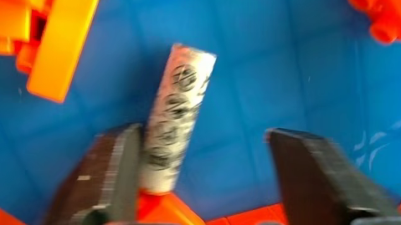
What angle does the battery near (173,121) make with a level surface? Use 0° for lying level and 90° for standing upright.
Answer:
8 deg
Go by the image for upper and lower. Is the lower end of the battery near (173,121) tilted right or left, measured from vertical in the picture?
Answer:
left
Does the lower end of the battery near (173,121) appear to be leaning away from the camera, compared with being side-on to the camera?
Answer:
yep
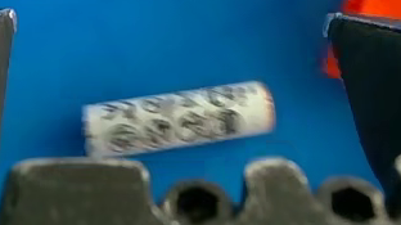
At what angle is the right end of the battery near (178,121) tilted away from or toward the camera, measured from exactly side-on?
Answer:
away by 5 deg
